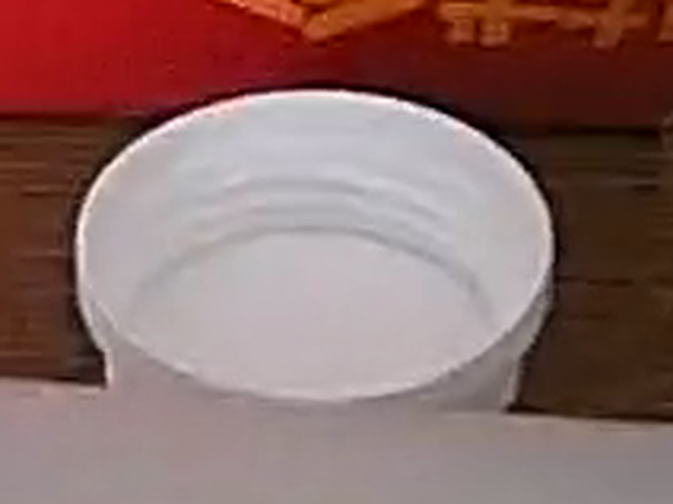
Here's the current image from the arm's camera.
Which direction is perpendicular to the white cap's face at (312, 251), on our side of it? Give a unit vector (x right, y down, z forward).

x=0.00, y=-0.71, z=-0.70

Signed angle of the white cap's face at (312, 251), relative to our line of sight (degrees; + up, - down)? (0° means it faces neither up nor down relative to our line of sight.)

46

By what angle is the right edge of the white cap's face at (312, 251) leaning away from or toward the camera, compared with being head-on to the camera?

0°.

